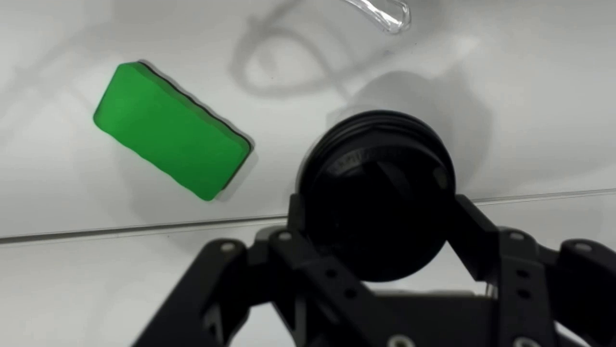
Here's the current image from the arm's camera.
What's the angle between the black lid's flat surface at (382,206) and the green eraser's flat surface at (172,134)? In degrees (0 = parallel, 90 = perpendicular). 2 degrees.
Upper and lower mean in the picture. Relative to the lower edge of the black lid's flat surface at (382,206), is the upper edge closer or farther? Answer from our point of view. Closer.
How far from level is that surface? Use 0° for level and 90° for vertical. 5 degrees.
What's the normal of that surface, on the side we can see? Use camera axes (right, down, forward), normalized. x=-0.02, y=0.32, z=-0.95
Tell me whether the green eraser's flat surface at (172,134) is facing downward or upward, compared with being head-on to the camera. Down.
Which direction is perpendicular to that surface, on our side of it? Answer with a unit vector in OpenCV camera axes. x=-0.06, y=0.34, z=-0.94
